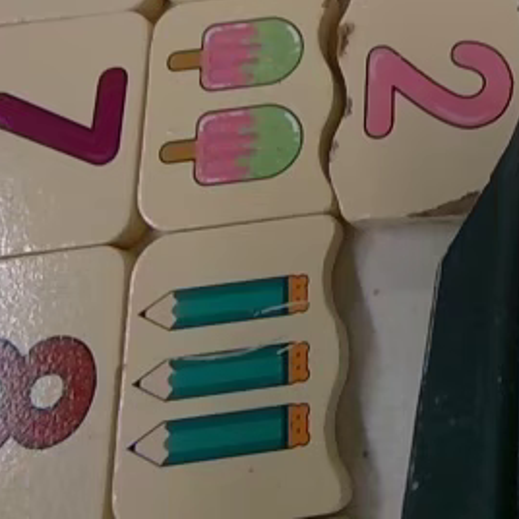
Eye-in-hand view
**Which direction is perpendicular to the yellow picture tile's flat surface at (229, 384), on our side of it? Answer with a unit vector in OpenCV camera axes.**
(-0.33, -0.15, -0.93)

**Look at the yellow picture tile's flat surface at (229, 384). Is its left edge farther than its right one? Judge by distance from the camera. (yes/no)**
Yes.

